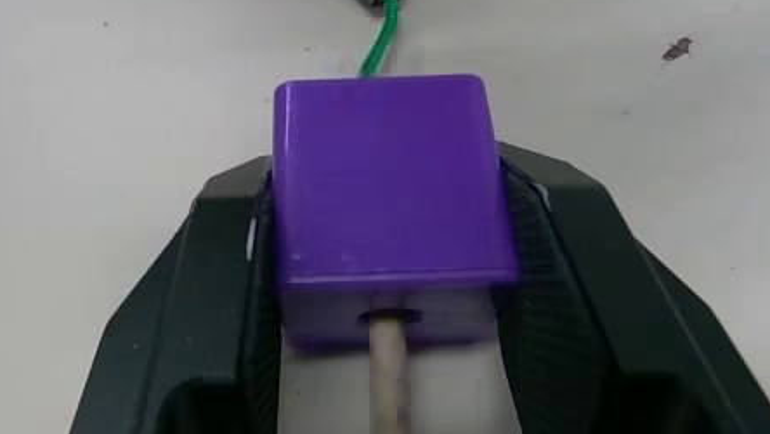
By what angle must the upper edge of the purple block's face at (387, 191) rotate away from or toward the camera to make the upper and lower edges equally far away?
Turn it toward the camera by 26 deg.
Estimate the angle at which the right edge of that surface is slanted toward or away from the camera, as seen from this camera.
Away by 4 deg.
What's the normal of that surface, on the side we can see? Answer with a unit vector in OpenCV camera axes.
x=0.06, y=-0.41, z=-0.91
